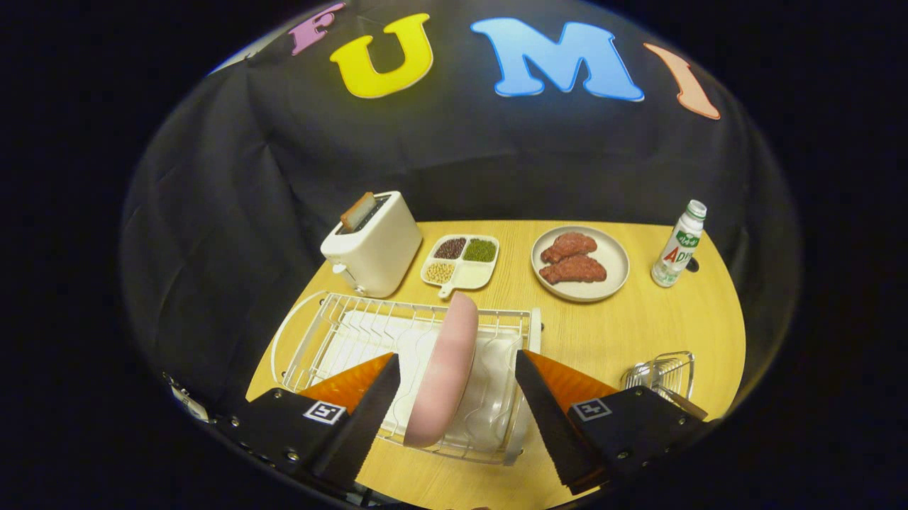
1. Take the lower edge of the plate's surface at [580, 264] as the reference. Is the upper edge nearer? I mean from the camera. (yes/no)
no
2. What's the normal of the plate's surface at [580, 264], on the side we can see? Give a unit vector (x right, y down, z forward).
[-0.18, -0.71, -0.68]
